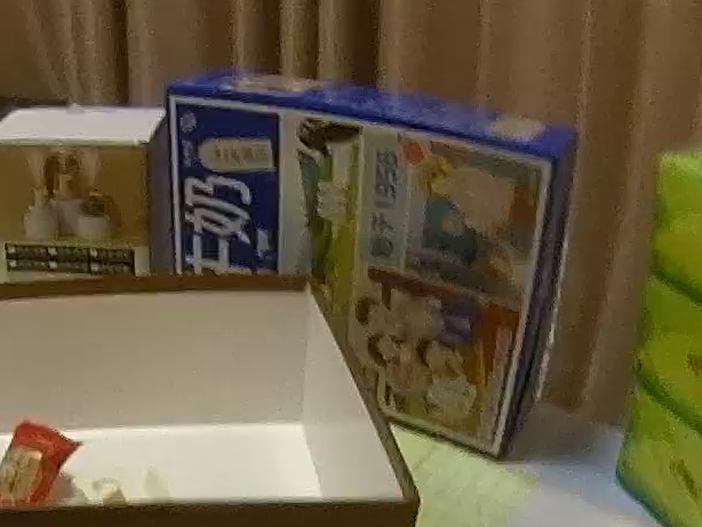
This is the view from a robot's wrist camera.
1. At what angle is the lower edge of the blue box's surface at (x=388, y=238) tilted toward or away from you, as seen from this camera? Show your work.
Normal (right, down, forward): (-0.39, 0.31, -0.87)
Result: Away by 17 degrees.
